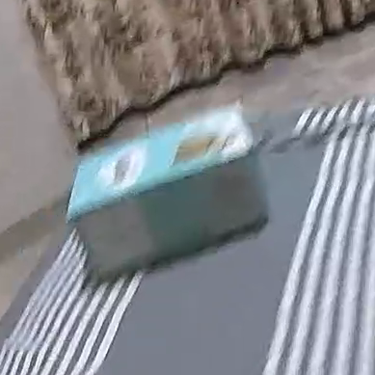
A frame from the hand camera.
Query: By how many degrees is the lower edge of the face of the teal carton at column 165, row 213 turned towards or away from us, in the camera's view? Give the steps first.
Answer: Normal (right, down, forward): x=0.05, y=0.39, z=-0.92
Result: Away from us by 26°.
